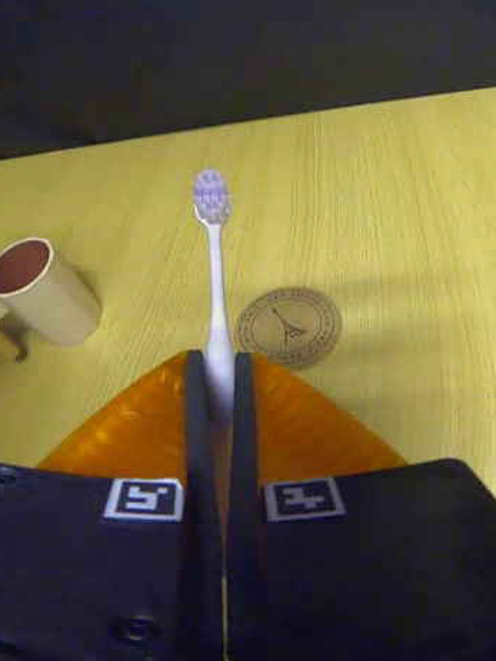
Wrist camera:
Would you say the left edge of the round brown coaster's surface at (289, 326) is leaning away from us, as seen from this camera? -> Yes.
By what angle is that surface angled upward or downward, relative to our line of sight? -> 26° up.
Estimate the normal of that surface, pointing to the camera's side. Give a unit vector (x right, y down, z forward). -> x=-0.29, y=-0.43, z=-0.85
